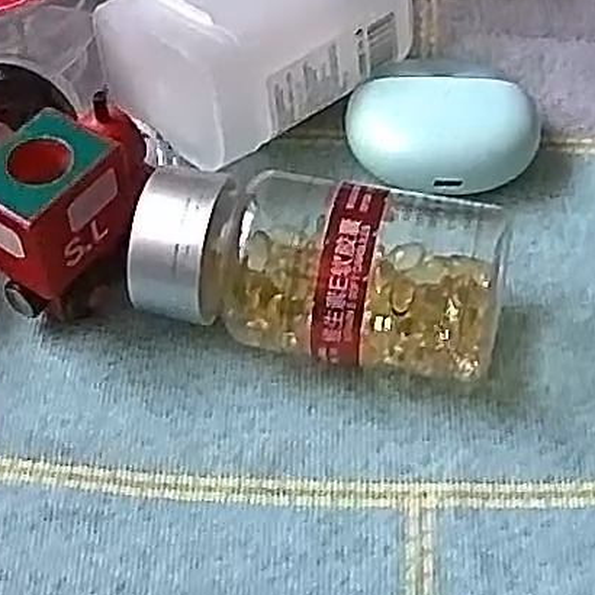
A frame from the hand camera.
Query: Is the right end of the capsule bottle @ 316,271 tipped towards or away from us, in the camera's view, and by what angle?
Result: 9° towards.
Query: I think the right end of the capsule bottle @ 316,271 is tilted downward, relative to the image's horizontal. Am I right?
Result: Yes.
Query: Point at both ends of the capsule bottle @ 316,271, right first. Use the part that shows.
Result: 502,299 and 130,240
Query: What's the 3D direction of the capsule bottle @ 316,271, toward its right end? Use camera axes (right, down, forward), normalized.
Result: [0.97, 0.16, -0.16]
